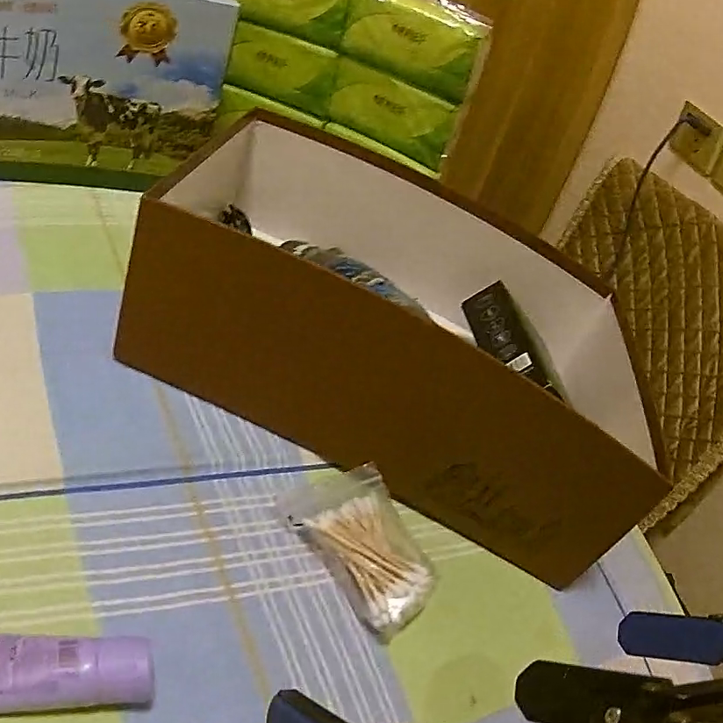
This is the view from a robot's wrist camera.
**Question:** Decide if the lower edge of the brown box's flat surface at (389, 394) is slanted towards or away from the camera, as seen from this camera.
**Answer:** Away.

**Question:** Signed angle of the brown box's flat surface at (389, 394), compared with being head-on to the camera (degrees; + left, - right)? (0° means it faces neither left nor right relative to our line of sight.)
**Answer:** 11

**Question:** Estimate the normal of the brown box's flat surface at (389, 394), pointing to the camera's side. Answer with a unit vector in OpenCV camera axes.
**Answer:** (-0.18, 0.53, -0.83)

